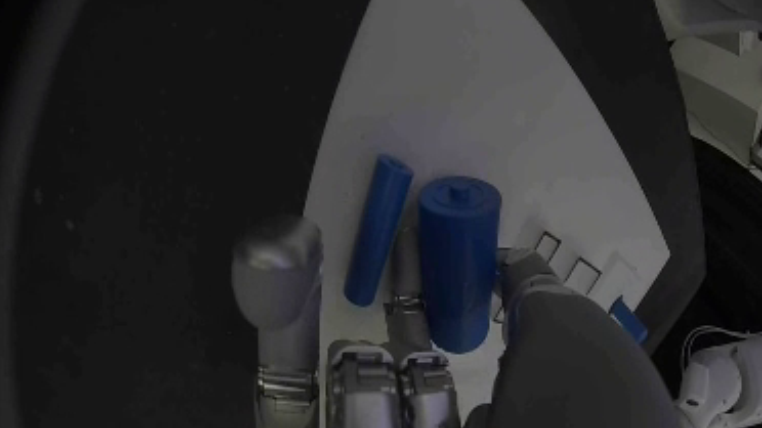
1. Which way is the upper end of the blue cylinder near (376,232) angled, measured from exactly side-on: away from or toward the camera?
toward the camera
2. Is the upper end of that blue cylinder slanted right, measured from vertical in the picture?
yes
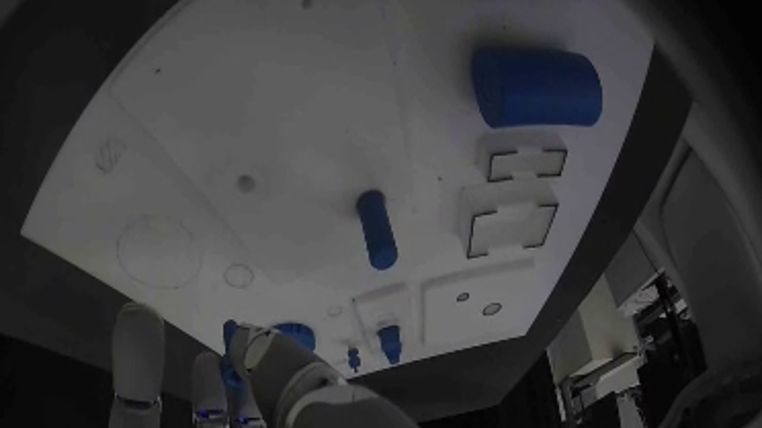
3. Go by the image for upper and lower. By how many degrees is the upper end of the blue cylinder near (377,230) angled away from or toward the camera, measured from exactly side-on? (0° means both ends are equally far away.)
away from the camera by 35°
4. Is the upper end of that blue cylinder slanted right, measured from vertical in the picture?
no
